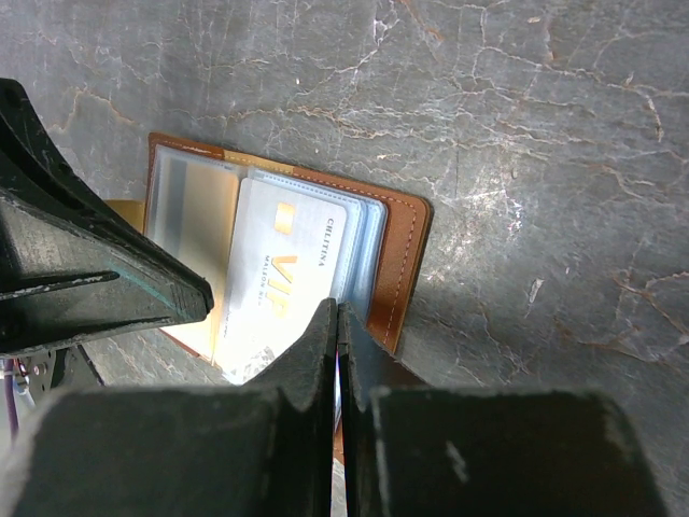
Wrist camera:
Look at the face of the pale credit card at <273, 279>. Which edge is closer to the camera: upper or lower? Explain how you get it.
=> Normal (right, down, forward): x=-0.58, y=0.08, z=-0.81
Result: the upper edge
